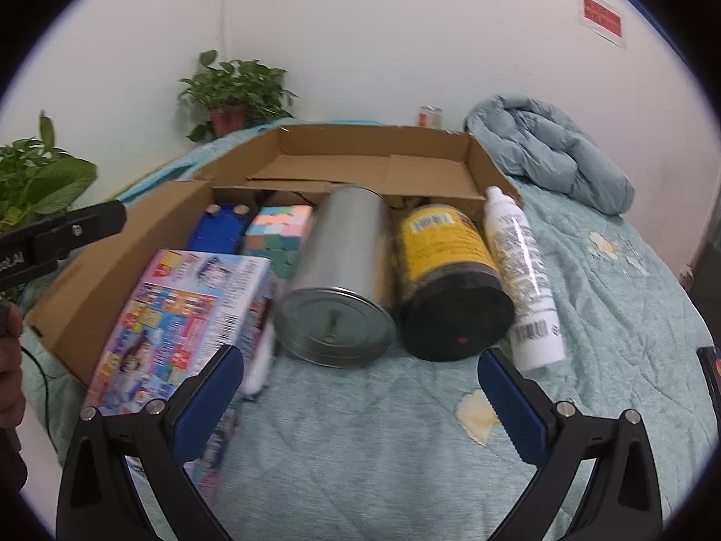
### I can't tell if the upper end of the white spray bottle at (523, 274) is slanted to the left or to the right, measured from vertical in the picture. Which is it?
To the left

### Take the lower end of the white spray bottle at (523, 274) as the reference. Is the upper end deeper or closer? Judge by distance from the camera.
Deeper

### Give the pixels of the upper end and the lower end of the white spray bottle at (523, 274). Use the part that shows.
(490, 186) and (545, 365)

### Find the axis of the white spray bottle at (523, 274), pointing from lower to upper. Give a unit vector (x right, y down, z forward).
(-0.05, -0.89, 0.46)

